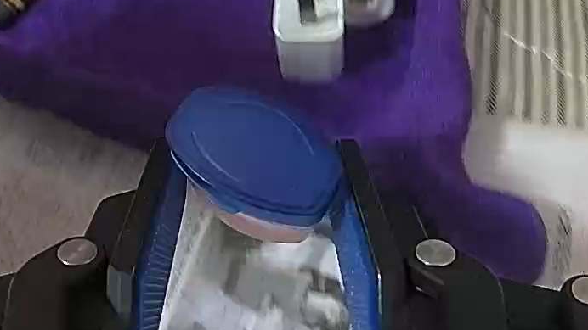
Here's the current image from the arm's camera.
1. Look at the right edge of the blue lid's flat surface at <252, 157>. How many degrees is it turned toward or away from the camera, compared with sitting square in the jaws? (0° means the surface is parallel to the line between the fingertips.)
1° toward
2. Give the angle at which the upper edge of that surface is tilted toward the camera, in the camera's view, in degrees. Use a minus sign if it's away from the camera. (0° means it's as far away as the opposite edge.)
-24
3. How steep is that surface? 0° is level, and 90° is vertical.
7°
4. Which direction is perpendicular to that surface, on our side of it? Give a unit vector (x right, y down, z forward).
[0.04, -0.39, -0.92]
